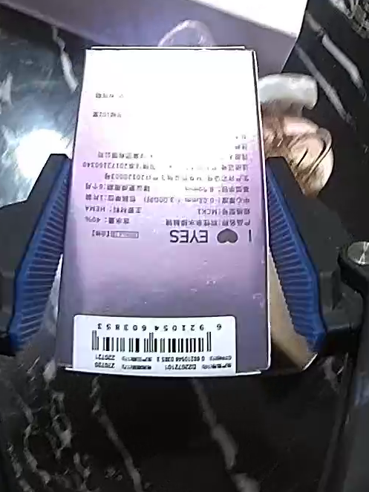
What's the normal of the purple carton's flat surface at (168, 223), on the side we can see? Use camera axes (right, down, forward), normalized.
(0.04, -0.15, -0.99)
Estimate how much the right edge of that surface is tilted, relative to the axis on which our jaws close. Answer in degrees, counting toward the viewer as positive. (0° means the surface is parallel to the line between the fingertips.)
1
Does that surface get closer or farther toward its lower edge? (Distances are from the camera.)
closer
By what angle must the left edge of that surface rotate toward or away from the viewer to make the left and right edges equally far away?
0 degrees
